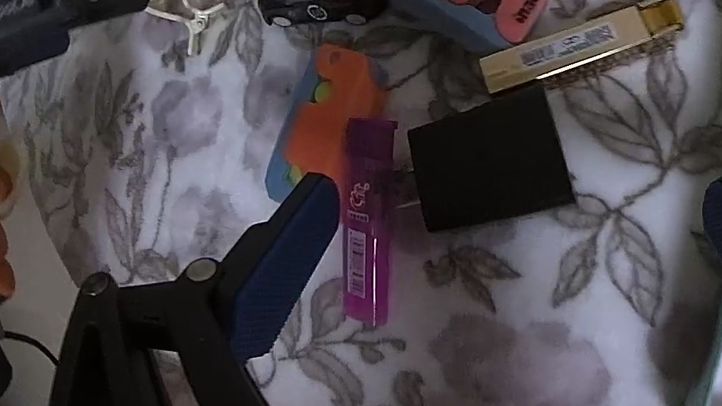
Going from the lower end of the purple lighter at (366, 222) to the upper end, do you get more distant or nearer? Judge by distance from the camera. nearer
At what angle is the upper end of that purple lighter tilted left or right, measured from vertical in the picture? 1° right
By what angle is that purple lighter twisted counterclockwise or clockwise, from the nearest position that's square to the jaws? 3° clockwise
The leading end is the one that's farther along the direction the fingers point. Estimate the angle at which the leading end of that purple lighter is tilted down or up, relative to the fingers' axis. 65° up
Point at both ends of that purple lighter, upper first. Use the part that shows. (371, 116) and (368, 327)
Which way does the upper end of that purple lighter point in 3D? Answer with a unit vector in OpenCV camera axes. x=0.05, y=-0.98, z=-0.19
